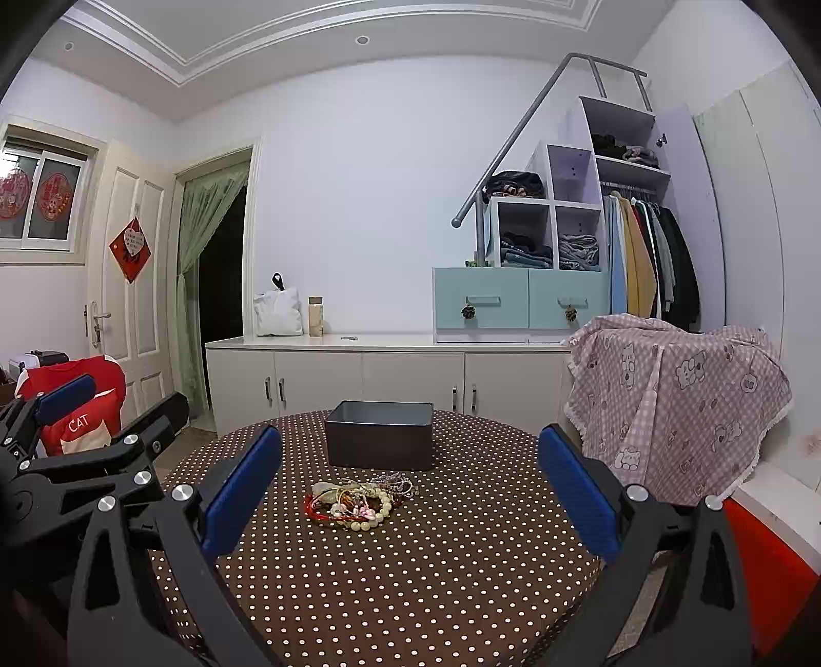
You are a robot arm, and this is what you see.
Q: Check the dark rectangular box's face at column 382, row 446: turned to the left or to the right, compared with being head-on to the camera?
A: To the left.
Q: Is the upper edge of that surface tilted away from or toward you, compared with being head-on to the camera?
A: Toward me.
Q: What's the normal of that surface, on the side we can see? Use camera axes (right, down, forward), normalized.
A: (-0.07, 0.11, -0.99)
